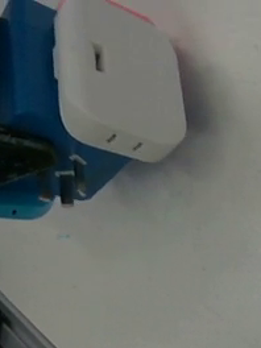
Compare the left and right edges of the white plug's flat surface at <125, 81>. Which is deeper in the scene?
Right.
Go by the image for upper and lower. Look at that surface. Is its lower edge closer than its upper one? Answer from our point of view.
Yes.
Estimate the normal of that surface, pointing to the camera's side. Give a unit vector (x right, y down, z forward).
(0.48, -0.46, -0.74)
